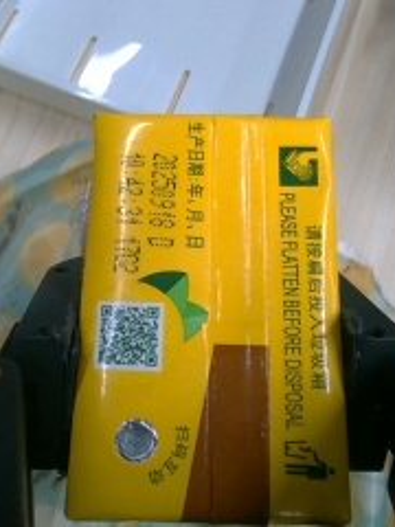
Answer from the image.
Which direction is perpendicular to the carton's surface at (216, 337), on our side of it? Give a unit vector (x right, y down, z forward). (0.12, -0.25, -0.96)
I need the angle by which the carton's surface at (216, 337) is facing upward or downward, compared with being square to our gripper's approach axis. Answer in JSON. {"direction": "up", "degrees": 32}
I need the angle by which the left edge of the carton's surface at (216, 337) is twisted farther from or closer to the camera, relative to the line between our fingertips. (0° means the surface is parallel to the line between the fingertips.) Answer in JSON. {"direction": "closer", "degrees": 1}
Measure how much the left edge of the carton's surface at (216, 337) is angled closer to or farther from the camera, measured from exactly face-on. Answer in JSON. {"direction": "closer", "degrees": 9}
